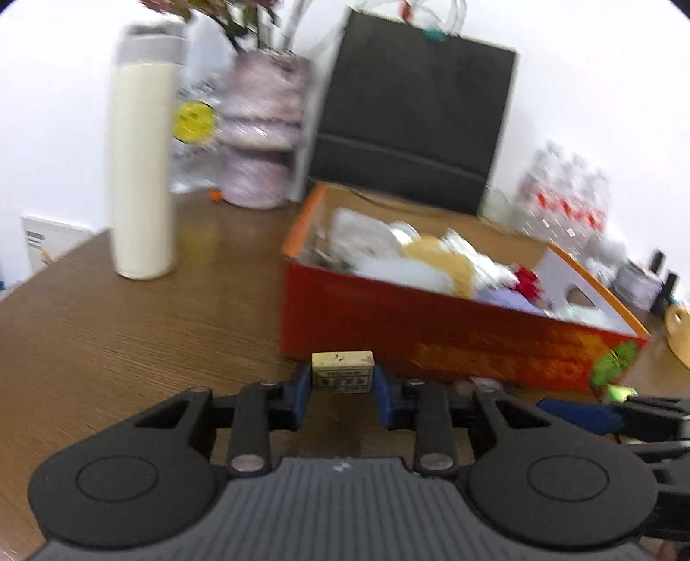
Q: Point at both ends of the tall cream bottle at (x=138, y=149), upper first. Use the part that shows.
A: (x=154, y=20) and (x=146, y=280)
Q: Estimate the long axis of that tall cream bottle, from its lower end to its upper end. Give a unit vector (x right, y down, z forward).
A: [0.19, -0.86, -0.48]
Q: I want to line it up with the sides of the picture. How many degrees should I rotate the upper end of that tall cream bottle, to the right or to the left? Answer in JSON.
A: {"turn": "left", "degrees": 2}
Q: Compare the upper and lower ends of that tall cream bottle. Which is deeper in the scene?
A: lower
